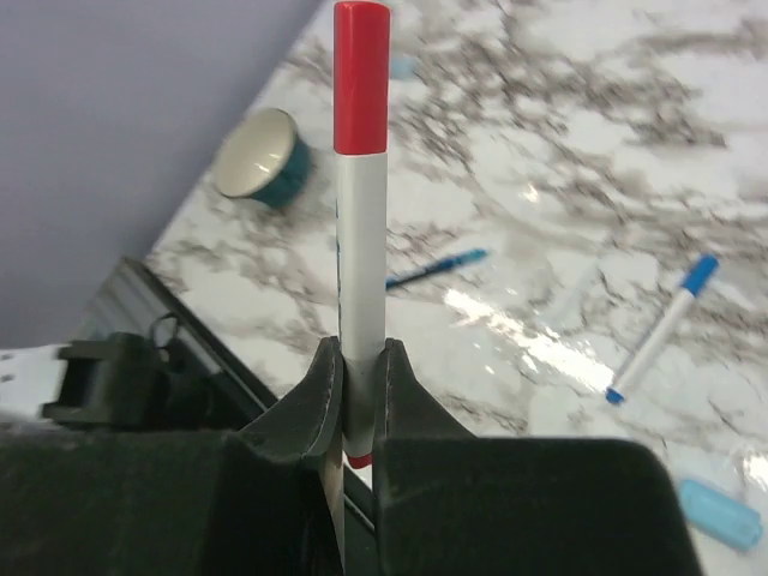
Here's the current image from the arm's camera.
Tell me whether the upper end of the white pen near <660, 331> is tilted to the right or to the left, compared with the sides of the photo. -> To the right
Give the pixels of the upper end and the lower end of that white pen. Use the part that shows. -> <715, 256> and <608, 401>
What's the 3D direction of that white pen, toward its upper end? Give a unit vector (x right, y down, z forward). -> x=0.61, y=-0.79, z=0.02
